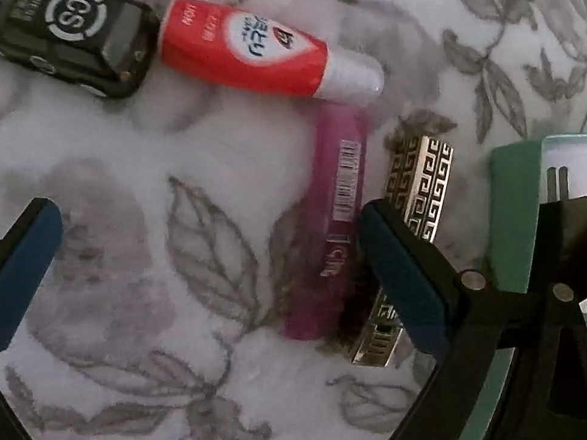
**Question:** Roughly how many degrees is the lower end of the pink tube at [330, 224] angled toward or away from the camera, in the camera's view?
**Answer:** away from the camera by 4°

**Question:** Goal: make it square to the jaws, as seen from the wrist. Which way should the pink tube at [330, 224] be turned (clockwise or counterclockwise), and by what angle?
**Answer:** turn it counterclockwise by 10°

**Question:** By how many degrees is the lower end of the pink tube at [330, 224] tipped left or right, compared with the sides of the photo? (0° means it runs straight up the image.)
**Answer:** left by 8°

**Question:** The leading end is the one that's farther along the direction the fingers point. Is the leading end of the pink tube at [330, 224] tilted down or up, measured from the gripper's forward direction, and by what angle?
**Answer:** up by 61°

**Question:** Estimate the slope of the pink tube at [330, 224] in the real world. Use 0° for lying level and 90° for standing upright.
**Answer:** 0°

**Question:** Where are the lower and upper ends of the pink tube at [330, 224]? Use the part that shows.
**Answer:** [308, 341] and [342, 104]

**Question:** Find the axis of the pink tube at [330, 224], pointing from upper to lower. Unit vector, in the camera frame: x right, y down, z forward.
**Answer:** x=-0.13, y=0.99, z=0.06

